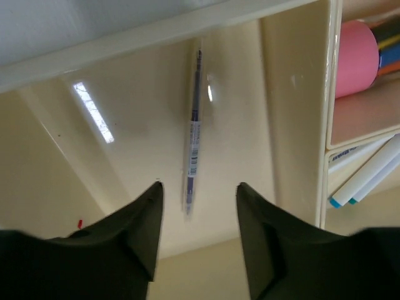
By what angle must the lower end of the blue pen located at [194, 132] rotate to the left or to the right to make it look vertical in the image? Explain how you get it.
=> Ends: lower [188, 215]; upper [200, 46]
Result: turn it to the right by 4°
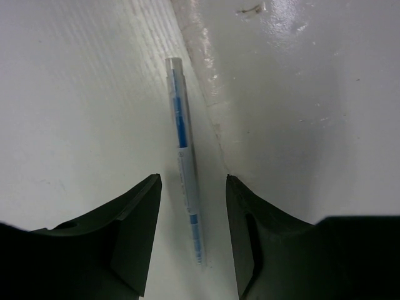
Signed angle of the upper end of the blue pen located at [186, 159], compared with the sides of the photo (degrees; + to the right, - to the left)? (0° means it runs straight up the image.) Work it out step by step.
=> Ends: upper [173, 57]; lower [200, 264]
Result: -7
